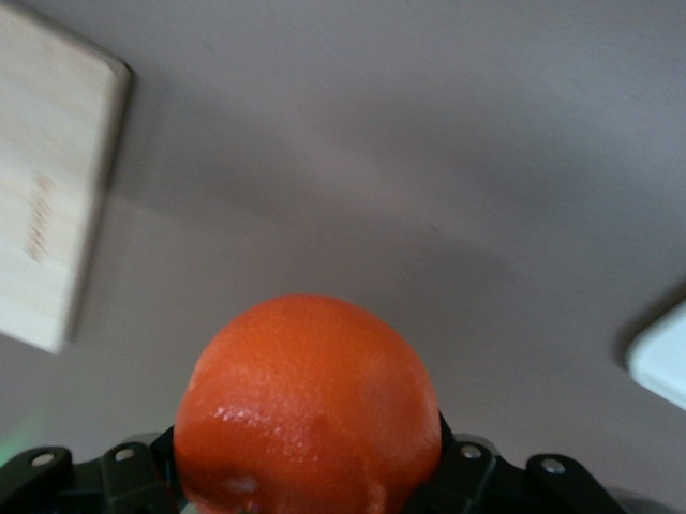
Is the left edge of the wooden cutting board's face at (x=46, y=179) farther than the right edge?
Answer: Yes
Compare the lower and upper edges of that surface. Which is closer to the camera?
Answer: Upper
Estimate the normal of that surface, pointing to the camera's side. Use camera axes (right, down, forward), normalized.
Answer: x=-0.08, y=0.51, z=-0.86
